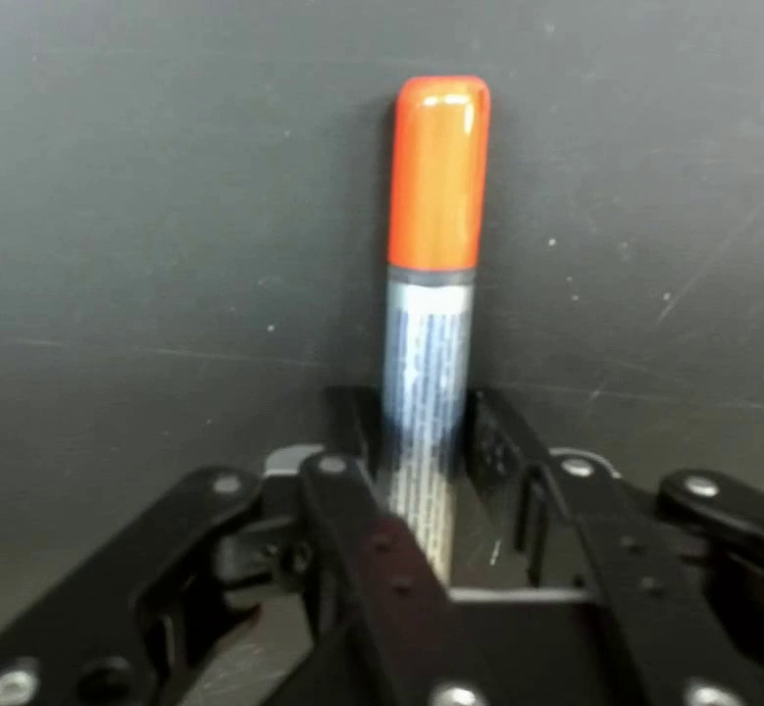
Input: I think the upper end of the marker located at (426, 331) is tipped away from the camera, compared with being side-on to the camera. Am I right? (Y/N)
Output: N
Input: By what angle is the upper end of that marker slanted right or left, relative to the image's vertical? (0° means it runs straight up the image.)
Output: 3 degrees right
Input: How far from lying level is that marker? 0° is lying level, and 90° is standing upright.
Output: 0 degrees
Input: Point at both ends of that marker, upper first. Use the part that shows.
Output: (440, 76) and (414, 579)
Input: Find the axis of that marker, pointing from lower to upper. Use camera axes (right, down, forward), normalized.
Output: [0.03, -0.94, -0.34]
